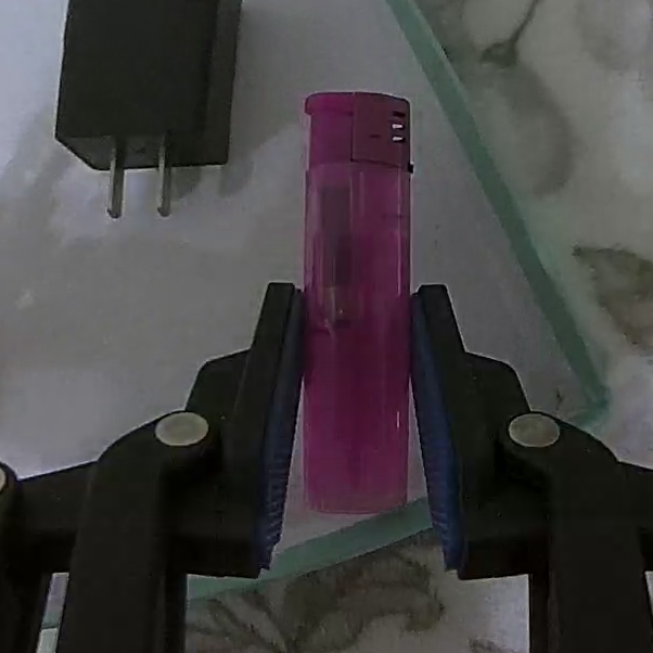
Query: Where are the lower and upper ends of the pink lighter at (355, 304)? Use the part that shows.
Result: (357, 514) and (352, 91)
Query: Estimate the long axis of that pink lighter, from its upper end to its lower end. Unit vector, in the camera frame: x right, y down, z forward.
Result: [0.01, 1.00, 0.05]
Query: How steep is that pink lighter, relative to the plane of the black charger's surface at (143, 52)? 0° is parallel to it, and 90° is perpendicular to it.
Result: 4 deg.
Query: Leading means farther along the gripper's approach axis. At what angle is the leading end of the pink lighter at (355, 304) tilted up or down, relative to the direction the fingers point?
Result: 61 deg up.
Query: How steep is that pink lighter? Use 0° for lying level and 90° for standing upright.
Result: 12 deg.
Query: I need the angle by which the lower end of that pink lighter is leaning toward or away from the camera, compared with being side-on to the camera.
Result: 1 deg away.
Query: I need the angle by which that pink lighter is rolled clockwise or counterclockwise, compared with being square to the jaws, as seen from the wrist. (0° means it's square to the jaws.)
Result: 1 deg counterclockwise.
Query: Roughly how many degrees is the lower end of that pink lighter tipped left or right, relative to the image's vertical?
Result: 1 deg right.
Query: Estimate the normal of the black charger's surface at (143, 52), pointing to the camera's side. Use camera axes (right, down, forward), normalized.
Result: [-0.09, -0.01, -1.00]
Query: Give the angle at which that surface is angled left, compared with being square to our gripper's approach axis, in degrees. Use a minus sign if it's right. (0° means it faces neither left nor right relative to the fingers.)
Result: 4
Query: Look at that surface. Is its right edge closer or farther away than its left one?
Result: Closer.
